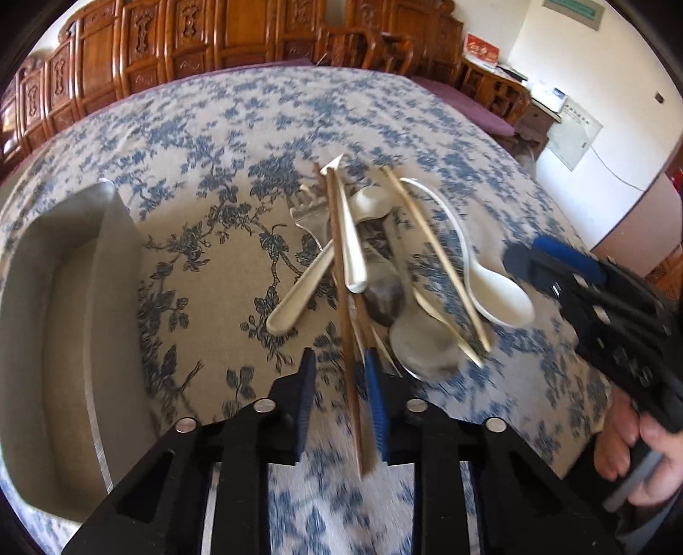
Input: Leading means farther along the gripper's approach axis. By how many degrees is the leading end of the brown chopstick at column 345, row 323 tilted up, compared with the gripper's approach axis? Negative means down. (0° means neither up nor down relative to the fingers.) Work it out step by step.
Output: Ends: upper column 329, row 168; lower column 360, row 477
Axis, lower to upper (right, down, forward): [-0.09, -0.91, 0.40]
Fingers: [-0.01, -0.22, 0.98]
Result: 54
